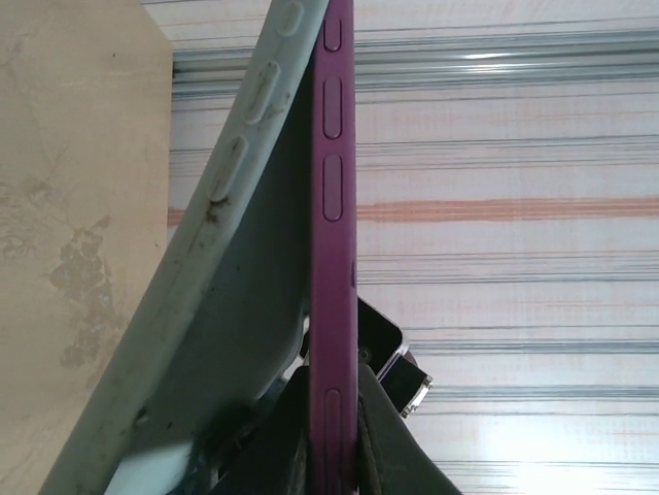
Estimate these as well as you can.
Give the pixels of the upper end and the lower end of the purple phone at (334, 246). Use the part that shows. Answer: (334, 0) and (333, 494)
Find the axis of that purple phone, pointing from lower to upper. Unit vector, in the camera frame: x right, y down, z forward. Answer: x=0.00, y=-0.99, z=0.16
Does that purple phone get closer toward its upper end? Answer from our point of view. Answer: no
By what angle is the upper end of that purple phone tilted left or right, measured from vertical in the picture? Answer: 0 degrees
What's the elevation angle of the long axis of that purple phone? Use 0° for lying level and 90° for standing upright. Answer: 0 degrees
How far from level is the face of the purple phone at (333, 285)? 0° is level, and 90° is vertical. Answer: 82 degrees
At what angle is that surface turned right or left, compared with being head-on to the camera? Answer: 6 degrees right
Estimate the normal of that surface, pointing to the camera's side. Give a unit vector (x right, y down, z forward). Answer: x=0.09, y=-0.15, z=-0.98
